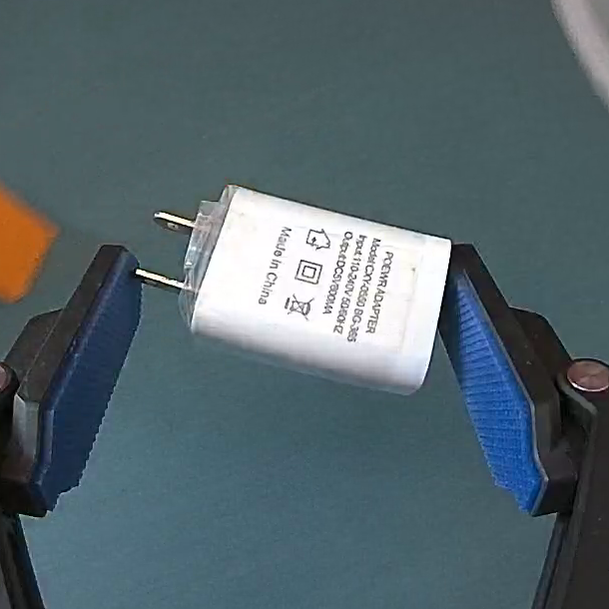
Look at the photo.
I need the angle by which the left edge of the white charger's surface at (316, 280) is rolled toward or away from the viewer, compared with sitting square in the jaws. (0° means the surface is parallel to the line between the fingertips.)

0 degrees

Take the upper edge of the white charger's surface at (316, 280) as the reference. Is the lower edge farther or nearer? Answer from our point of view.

nearer

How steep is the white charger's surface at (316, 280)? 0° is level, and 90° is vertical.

9 degrees

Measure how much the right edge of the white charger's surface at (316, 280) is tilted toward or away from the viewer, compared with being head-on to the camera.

3 degrees away

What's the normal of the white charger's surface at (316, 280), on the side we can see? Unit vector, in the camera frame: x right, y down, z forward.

(0.03, -0.25, -0.97)

